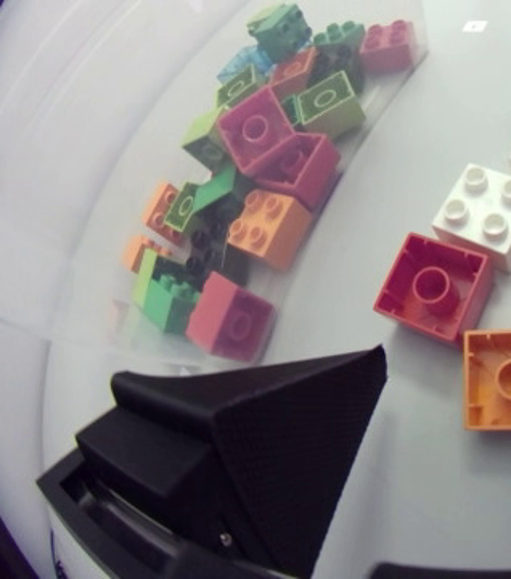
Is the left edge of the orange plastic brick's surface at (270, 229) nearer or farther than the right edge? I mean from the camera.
nearer
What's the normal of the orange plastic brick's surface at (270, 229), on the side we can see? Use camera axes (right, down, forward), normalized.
(0.68, 0.30, -0.67)
